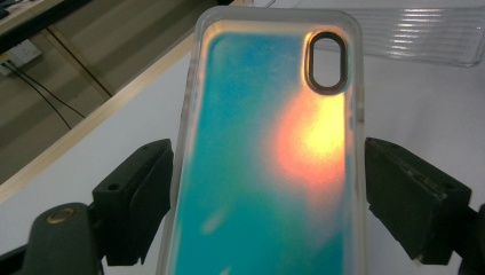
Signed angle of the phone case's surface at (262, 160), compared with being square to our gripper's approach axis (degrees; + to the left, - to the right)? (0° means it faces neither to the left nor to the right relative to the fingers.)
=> 3
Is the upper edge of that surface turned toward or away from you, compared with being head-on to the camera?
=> away
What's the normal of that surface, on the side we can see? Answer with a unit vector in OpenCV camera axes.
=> (-0.04, -0.27, -0.96)
